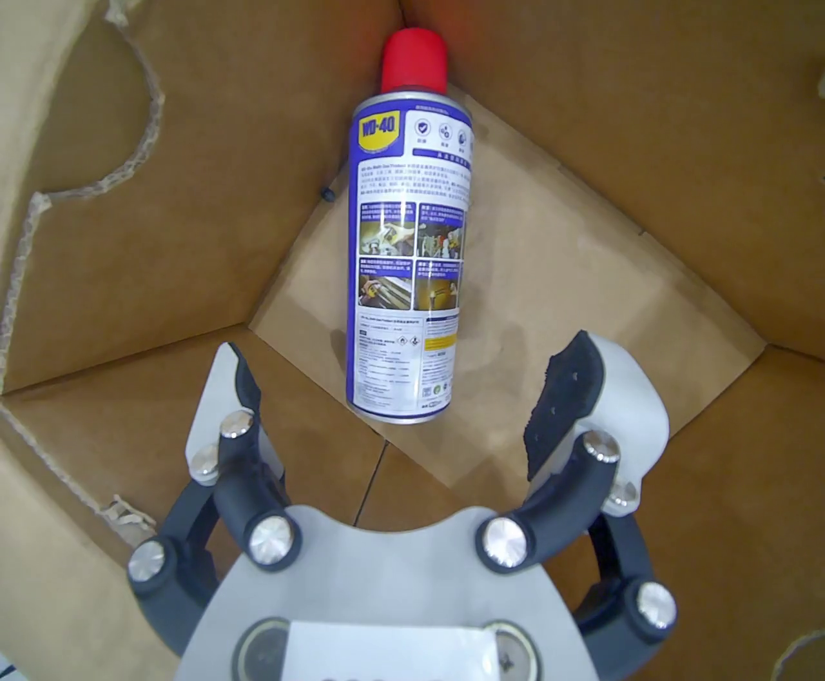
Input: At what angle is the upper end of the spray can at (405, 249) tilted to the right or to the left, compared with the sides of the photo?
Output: Right by 3 degrees
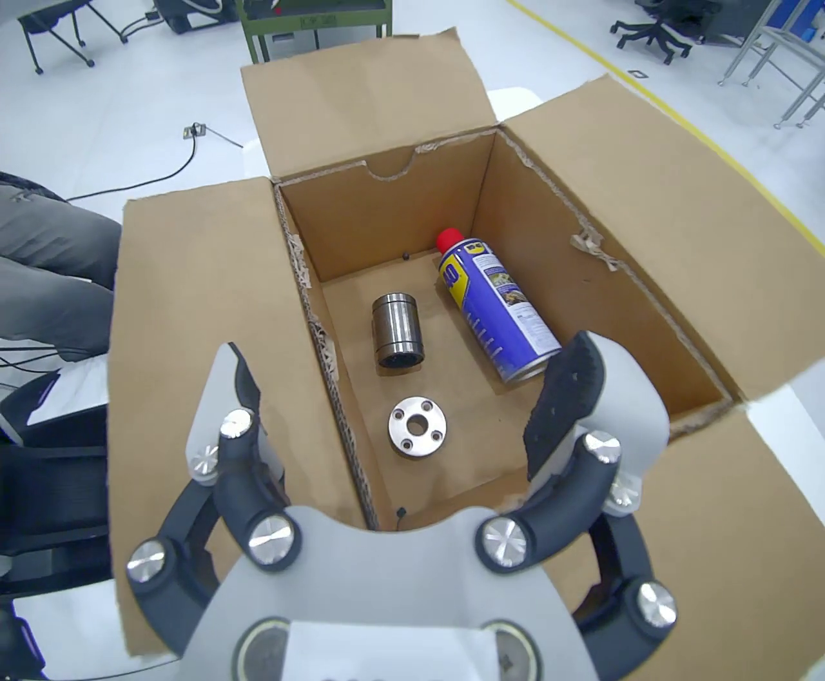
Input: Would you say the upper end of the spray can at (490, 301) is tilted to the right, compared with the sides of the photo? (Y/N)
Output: N
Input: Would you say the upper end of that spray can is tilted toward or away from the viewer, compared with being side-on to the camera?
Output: Away
